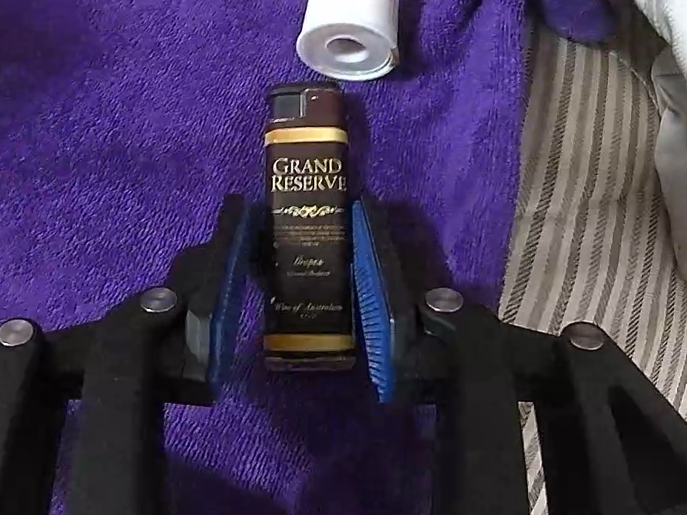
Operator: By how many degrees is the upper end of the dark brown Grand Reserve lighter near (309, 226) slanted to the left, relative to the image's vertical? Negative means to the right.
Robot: 2
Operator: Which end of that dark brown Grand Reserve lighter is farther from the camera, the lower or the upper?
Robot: upper
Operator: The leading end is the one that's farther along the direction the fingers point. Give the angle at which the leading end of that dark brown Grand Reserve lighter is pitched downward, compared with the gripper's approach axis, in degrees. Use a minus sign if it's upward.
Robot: -46
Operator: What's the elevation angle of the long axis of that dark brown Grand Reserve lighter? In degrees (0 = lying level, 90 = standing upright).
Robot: 1°
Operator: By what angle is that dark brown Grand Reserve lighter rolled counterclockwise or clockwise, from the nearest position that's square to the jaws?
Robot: CCW by 3°
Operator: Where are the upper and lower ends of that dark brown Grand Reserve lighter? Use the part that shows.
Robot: (304, 82) and (315, 370)
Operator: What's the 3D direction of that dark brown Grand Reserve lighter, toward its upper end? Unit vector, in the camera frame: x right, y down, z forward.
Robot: [-0.06, -0.99, 0.14]
